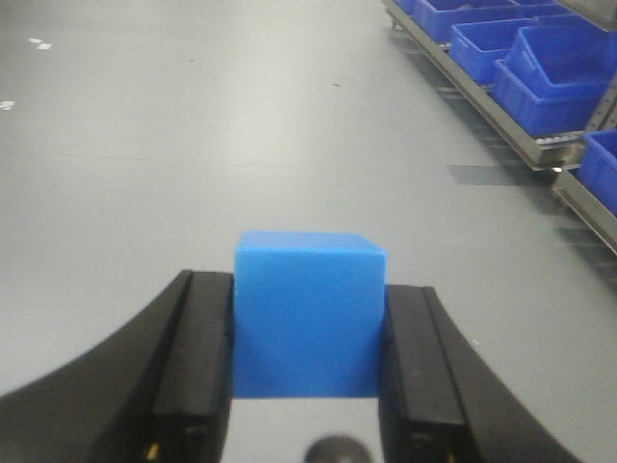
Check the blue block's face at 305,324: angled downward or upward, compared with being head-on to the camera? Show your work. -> Normal (right, down, forward): [0.13, 0.37, -0.92]
Result: Down.
